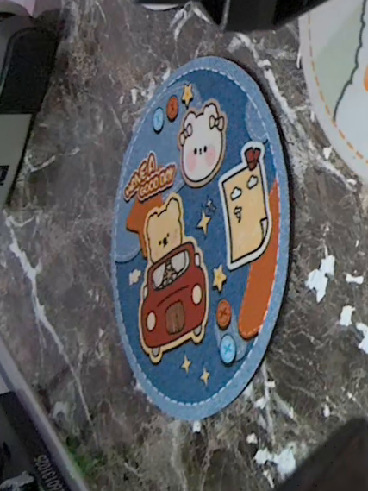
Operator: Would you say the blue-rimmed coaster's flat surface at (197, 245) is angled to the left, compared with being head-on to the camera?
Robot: yes
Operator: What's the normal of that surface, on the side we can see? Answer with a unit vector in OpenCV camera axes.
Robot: (-0.91, 0.06, -0.42)
